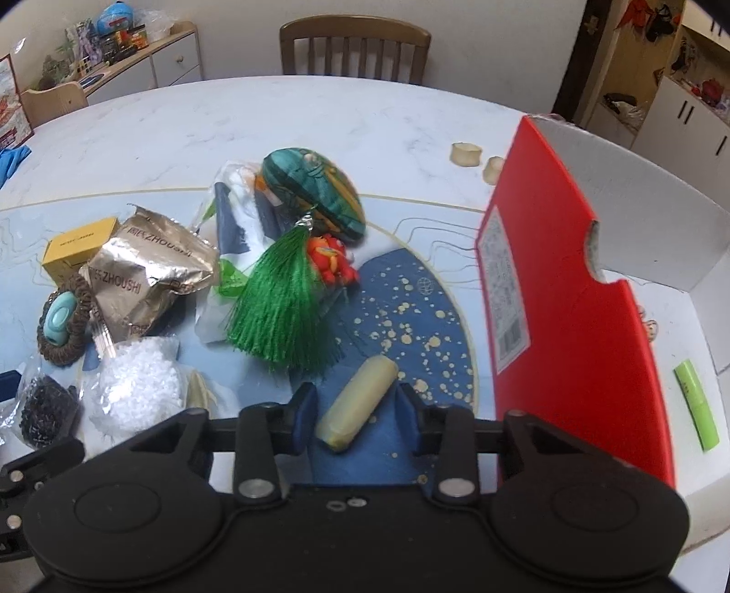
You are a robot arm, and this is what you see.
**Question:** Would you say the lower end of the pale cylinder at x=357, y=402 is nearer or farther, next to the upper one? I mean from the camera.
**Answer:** Nearer.

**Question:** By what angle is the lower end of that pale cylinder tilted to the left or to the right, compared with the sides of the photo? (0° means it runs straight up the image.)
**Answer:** 34° left.

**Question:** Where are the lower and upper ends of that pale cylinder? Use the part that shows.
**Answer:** x=327, y=446 and x=387, y=357

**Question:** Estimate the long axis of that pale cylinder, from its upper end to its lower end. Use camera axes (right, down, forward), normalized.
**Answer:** [-0.53, 0.70, -0.48]

